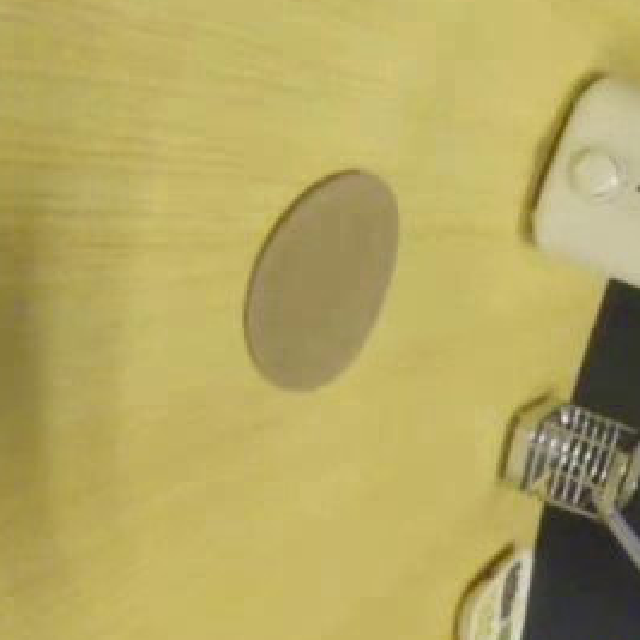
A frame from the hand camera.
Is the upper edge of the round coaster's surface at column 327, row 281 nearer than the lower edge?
Yes.
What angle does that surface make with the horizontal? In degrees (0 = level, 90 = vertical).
1 deg.
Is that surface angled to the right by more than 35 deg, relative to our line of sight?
Yes.
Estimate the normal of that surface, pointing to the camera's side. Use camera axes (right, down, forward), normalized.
(0.75, 0.32, -0.58)
